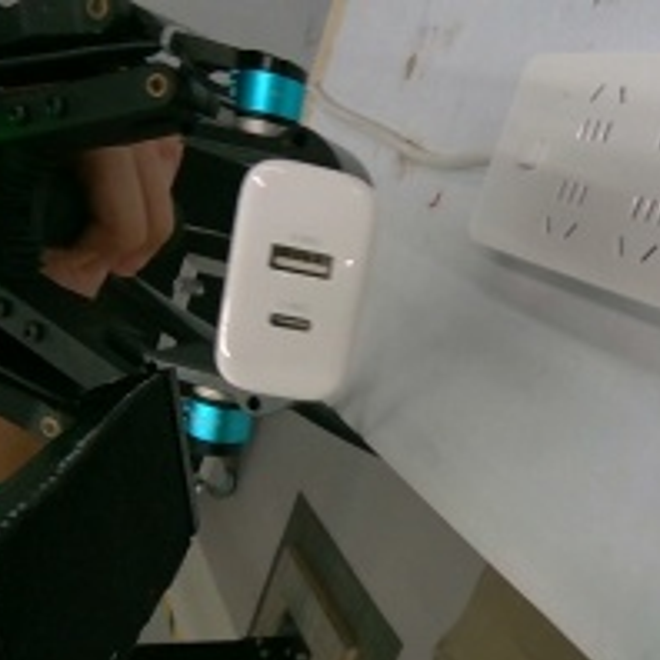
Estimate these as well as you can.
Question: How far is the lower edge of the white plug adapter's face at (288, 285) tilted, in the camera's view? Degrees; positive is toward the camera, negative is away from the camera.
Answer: -5

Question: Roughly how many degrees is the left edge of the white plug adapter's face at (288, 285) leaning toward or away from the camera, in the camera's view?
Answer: away by 5°

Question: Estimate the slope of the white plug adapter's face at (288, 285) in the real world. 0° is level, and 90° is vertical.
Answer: 64°

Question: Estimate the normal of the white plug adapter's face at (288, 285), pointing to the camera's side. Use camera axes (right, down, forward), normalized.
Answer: x=-0.04, y=0.14, z=-0.99

